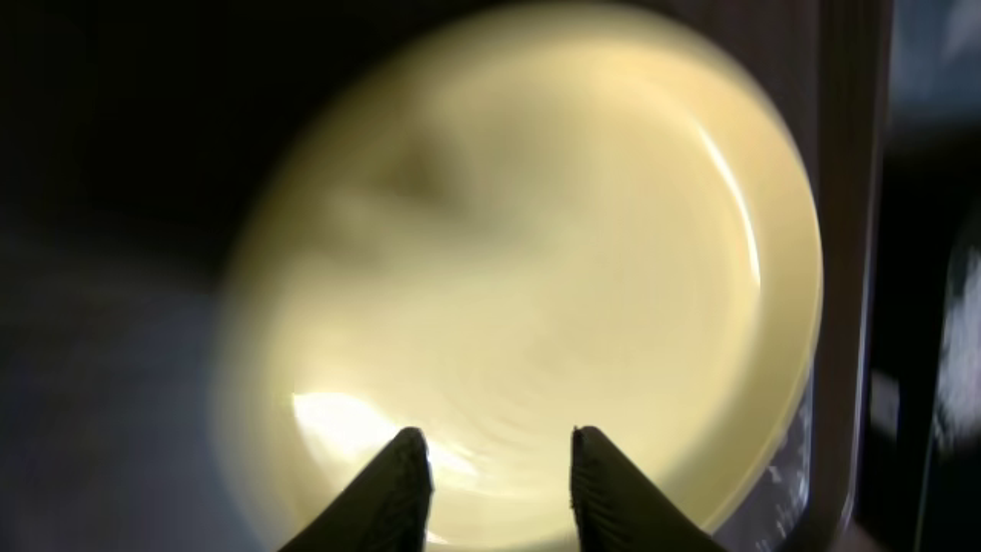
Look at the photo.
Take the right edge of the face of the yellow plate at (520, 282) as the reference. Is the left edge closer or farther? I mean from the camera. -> closer
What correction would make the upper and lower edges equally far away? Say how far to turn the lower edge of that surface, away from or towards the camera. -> turn it towards the camera by 16°
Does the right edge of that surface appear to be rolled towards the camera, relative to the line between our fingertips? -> no
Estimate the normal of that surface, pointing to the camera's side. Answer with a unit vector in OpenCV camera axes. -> x=0.33, y=0.25, z=-0.91
